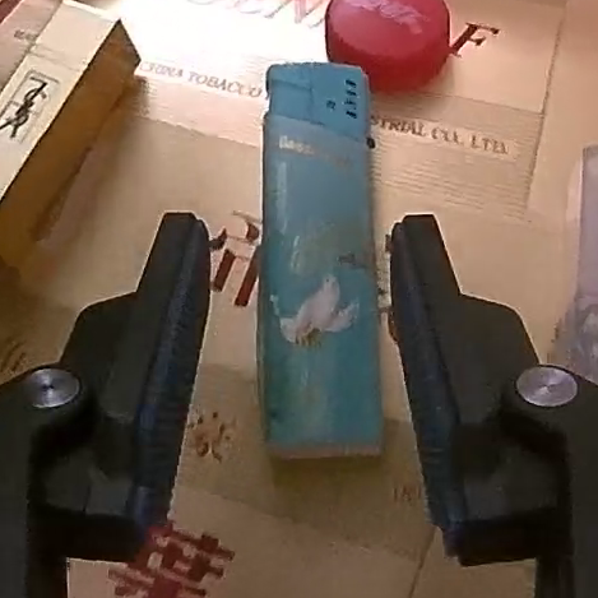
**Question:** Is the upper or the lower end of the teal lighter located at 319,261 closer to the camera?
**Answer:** the lower end

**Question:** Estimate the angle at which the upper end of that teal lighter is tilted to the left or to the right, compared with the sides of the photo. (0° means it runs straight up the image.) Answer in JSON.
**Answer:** {"direction": "right", "degrees": 1}

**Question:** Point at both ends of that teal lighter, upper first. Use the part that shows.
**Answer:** 322,60 and 316,460

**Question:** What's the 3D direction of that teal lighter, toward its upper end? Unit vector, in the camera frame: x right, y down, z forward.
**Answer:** (0.03, -0.97, 0.26)

